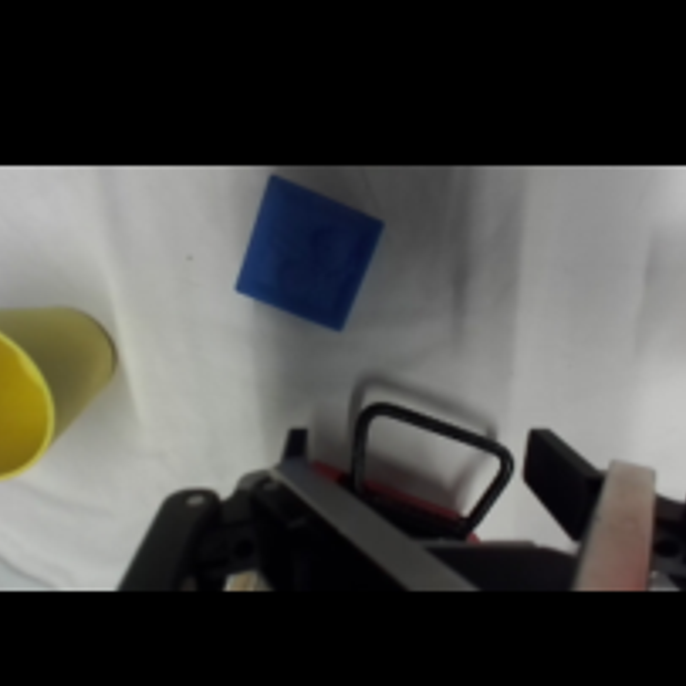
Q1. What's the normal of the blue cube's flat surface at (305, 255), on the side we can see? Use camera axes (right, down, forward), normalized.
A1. x=0.07, y=0.24, z=-0.97

